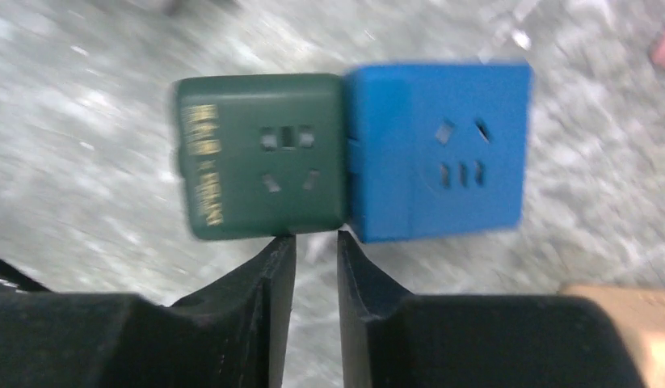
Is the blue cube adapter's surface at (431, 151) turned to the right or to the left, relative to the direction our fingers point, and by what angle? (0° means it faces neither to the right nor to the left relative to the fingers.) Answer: Right by 12 degrees
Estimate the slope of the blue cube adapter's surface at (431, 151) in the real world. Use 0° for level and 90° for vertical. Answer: 9 degrees
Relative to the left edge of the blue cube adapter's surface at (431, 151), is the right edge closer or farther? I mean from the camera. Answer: Farther
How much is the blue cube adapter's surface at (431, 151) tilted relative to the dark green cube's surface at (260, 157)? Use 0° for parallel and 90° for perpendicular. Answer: 5 degrees
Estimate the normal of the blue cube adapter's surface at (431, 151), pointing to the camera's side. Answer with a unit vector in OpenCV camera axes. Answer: [0.16, 0.16, -0.97]
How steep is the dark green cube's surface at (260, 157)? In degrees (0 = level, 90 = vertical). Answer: 4 degrees
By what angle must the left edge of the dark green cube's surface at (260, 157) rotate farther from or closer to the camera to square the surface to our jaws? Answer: Turn it farther from the camera by 5 degrees
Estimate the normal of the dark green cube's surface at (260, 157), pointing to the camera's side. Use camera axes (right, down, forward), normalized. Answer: [0.09, 0.22, -0.97]
